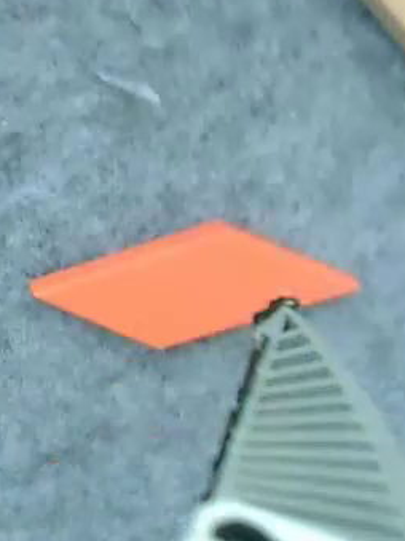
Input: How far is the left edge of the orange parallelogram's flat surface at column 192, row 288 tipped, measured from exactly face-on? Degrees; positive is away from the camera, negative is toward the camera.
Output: -15
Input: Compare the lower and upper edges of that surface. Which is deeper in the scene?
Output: the lower edge
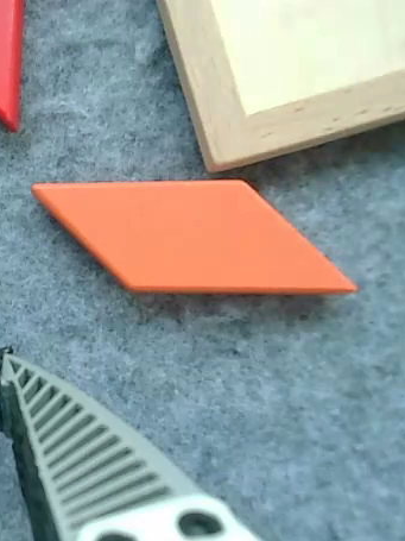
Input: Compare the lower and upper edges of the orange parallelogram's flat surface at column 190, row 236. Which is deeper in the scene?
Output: the upper edge
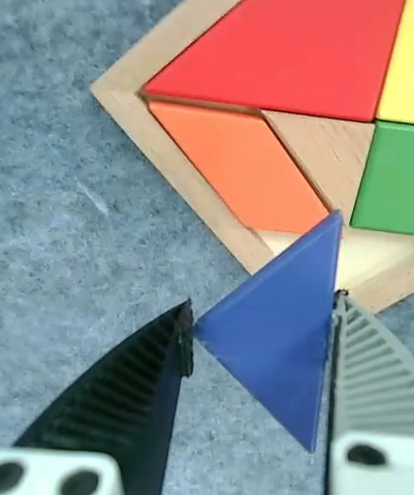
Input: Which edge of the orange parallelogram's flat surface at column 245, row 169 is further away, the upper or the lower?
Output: the lower edge
